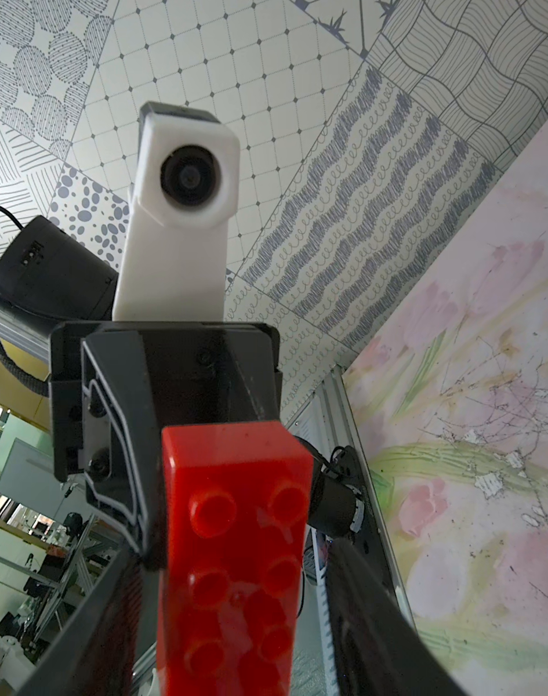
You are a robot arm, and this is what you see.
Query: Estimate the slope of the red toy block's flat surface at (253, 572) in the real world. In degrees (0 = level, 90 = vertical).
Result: 85°
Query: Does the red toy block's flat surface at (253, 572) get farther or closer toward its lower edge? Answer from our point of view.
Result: farther
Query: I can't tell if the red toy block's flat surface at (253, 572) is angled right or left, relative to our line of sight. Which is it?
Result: right
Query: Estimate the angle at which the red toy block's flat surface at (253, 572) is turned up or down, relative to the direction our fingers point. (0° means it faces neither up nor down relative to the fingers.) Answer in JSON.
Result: {"direction": "up", "degrees": 15}
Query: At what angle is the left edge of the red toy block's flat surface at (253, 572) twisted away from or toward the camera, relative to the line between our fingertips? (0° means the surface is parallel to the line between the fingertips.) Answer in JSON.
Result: {"direction": "toward", "degrees": 10}
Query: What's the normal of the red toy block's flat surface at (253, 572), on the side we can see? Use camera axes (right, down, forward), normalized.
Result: x=0.28, y=0.21, z=-0.94
